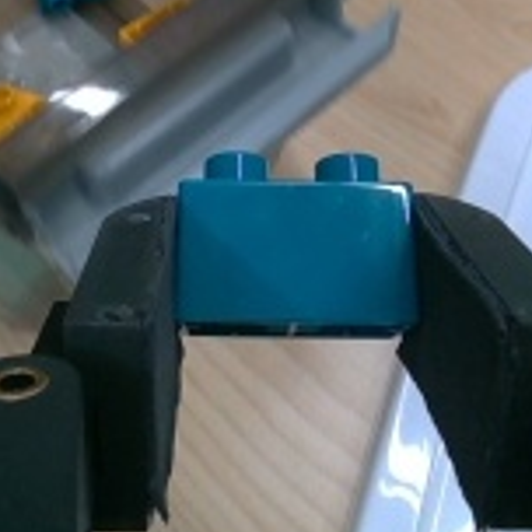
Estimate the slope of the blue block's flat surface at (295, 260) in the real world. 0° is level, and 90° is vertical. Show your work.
Normal (right, down, forward): x=0.01, y=-0.14, z=-0.99
Up: x=0.01, y=-0.38, z=-0.92
Result: 14 degrees
